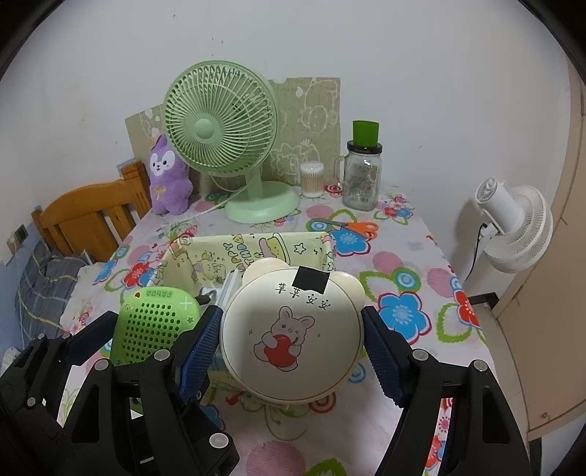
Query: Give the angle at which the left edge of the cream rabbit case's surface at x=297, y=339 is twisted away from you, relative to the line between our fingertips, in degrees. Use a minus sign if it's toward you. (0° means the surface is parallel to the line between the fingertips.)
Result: 4
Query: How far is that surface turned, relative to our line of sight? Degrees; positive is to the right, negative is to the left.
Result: -3
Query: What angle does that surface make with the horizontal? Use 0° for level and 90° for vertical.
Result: 16°
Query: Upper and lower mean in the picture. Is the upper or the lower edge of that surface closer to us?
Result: The lower edge
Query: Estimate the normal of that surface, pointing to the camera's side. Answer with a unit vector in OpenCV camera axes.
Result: [-0.06, -0.58, -0.81]
